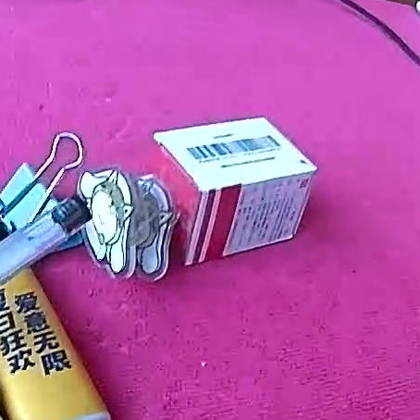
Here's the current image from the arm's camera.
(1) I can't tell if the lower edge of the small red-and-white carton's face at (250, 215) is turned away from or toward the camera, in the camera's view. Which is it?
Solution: Away from the camera
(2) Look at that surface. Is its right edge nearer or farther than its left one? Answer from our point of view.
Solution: Farther
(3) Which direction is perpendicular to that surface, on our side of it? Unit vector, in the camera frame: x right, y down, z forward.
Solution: x=0.50, y=0.58, z=-0.64
